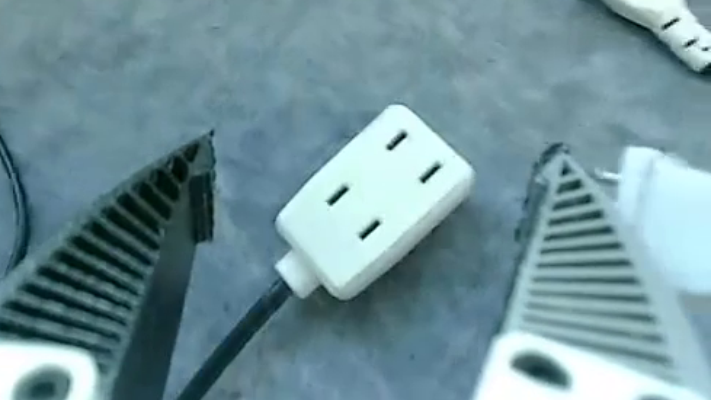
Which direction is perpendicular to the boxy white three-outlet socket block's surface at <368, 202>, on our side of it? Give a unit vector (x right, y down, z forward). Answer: x=-0.11, y=-0.13, z=-0.99
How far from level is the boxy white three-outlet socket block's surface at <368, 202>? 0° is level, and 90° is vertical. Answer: 1°
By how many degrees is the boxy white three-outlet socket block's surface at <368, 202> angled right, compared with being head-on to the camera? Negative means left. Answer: -6
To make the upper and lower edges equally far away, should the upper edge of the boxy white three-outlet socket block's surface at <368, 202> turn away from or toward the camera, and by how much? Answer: turn it toward the camera by 7°
